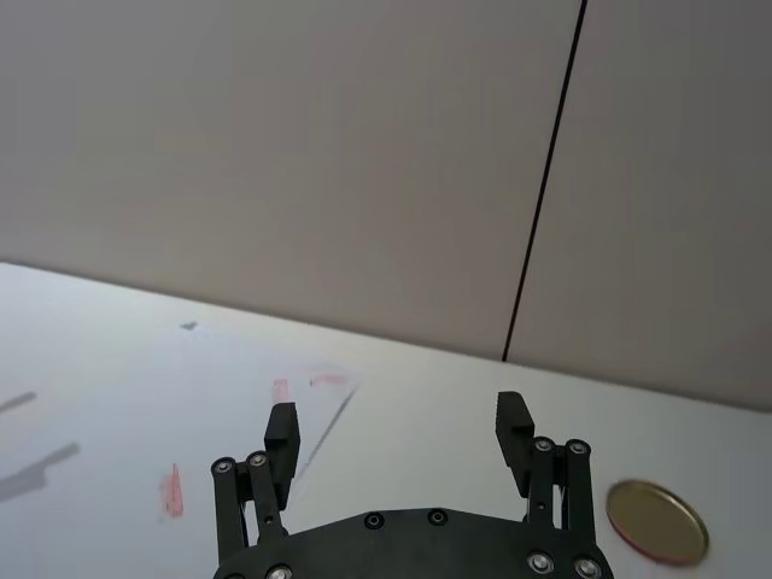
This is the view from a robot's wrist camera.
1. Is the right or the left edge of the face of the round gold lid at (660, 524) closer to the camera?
the left edge
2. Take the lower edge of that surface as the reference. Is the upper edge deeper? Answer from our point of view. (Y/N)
Y
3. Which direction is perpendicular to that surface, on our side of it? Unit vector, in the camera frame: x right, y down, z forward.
x=0.09, y=-0.87, z=-0.49
